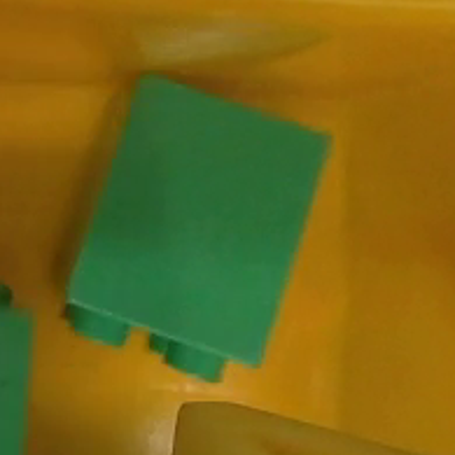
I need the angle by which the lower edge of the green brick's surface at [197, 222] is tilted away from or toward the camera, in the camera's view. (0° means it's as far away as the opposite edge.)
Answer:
3 degrees away from the camera
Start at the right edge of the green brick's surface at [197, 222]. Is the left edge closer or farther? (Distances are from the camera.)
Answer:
closer
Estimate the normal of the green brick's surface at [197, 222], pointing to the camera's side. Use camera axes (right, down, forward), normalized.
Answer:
[0.20, 0.06, -0.98]
